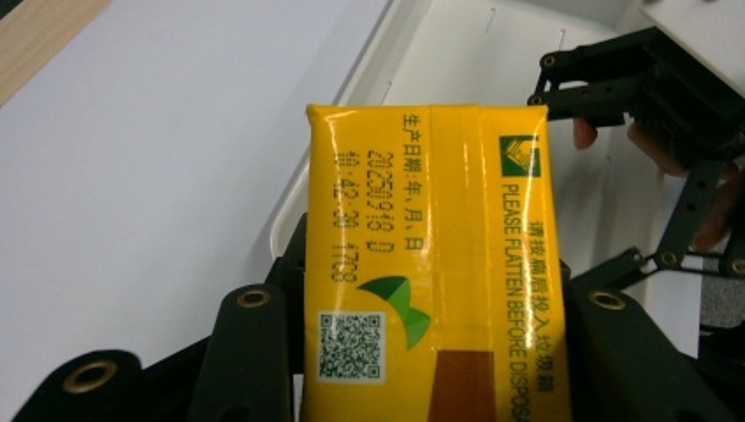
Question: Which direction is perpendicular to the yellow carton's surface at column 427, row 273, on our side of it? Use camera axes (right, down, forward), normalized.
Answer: (0.00, -0.15, -0.99)

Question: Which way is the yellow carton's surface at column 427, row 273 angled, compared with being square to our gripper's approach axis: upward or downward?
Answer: up

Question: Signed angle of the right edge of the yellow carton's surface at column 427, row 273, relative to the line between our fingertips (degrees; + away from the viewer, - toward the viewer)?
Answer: 0

